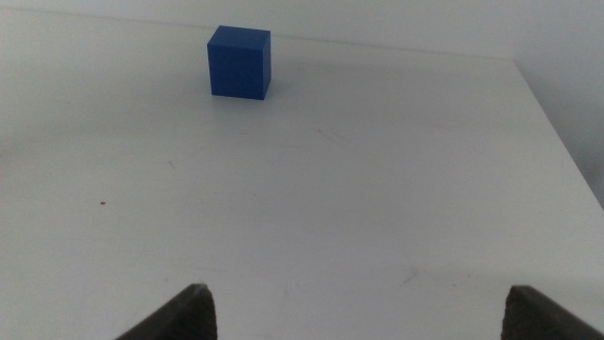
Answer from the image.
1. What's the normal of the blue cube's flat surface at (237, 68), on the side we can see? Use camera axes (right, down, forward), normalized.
(-0.06, 0.66, -0.75)
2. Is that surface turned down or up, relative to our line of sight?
down
